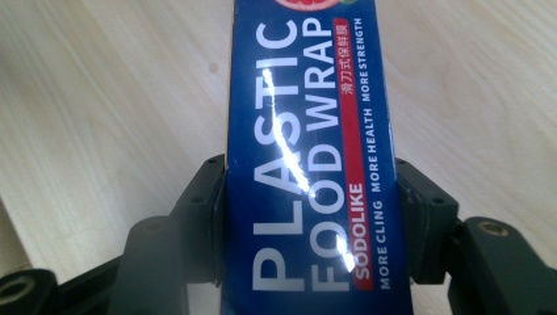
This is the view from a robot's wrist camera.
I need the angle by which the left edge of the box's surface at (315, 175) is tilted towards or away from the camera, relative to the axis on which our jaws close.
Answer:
Away from the camera by 3°
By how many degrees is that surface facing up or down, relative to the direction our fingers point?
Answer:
Up by 32°
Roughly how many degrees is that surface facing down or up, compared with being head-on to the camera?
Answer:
Up by 11°
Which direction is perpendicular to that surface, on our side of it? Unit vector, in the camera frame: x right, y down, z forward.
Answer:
(-0.05, -0.25, -0.97)
